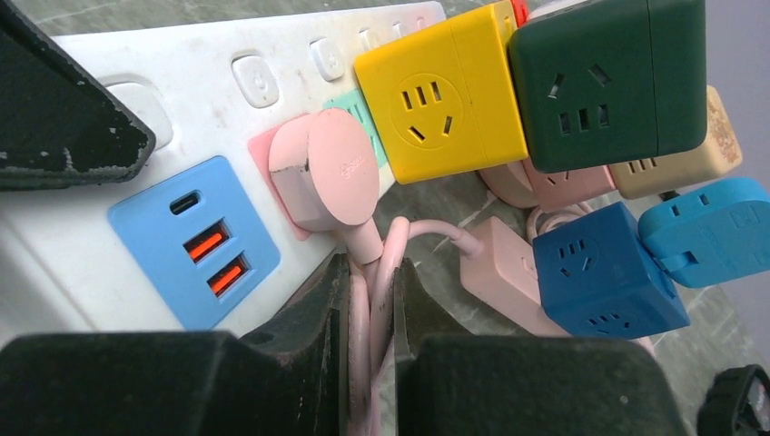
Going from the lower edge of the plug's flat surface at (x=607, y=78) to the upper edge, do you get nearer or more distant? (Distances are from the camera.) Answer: nearer
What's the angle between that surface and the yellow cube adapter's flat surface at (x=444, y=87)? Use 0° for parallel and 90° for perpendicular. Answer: 2 deg
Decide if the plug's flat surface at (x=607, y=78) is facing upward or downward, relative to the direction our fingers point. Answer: up
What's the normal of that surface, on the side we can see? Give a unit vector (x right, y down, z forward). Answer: x=-0.34, y=0.44, z=-0.83
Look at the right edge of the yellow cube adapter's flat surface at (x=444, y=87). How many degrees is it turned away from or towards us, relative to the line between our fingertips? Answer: towards by 18 deg
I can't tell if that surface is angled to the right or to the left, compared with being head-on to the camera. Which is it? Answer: left
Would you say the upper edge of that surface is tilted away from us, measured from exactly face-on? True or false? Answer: false
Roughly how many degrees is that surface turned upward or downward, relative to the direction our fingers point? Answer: up by 21 deg
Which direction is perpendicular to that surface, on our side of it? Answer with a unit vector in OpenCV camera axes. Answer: x=-0.32, y=0.47, z=-0.82
